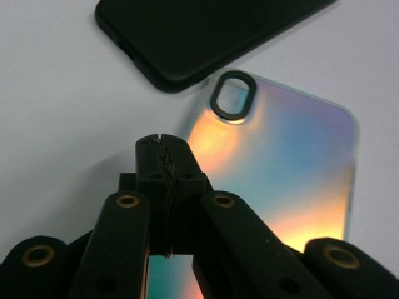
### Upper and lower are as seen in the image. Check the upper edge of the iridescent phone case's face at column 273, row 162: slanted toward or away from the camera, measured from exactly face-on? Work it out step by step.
Normal (right, down, forward): x=0.29, y=-0.42, z=-0.86
Result: away

